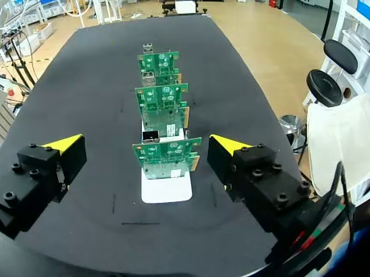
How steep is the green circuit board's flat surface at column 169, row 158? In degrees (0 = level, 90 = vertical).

89°.

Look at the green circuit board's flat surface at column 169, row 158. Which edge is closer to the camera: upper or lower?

The upper edge.

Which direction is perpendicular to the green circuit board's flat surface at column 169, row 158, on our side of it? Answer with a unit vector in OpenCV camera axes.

x=0.13, y=0.88, z=-0.46

